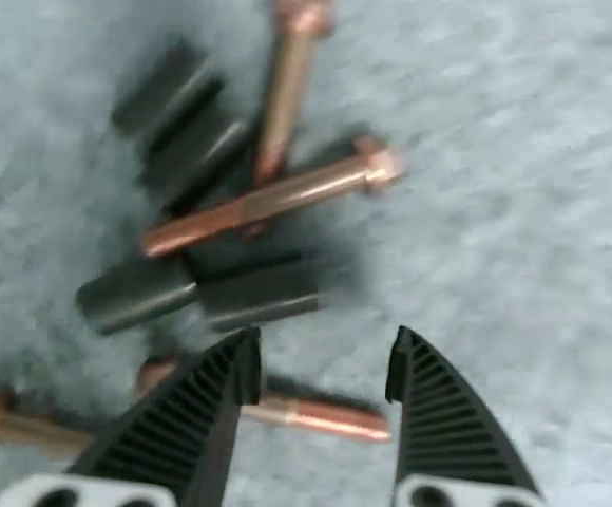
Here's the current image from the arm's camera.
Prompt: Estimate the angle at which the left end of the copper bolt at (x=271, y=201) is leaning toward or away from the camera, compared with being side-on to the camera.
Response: 0 degrees

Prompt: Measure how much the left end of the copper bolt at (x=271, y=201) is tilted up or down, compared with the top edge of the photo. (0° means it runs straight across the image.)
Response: down by 19 degrees

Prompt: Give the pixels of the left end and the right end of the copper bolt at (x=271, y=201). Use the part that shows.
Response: (x=142, y=247) and (x=399, y=156)

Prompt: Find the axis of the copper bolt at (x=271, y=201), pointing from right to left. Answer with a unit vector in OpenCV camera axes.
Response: x=-0.94, y=0.33, z=-0.03

